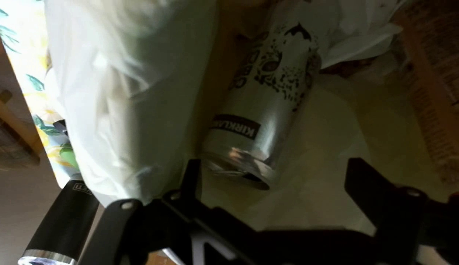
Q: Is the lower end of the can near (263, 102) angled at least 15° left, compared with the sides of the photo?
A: yes
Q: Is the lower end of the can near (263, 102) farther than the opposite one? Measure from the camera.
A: no
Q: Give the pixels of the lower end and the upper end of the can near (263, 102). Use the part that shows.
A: (226, 180) and (304, 15)
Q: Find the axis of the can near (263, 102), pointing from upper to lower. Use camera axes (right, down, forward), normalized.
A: (-0.43, 0.87, -0.25)
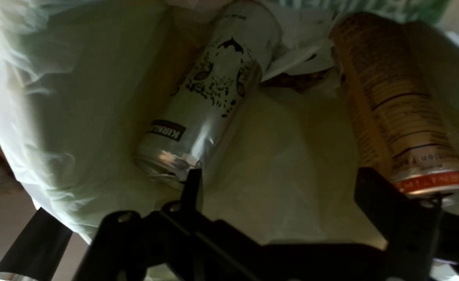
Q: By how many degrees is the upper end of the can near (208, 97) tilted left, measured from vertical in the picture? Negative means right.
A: -34
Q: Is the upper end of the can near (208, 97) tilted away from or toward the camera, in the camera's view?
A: away from the camera
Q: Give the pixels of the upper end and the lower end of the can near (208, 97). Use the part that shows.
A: (267, 9) and (154, 179)
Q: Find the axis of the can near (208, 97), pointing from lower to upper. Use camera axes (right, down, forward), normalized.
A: (0.48, -0.81, 0.35)
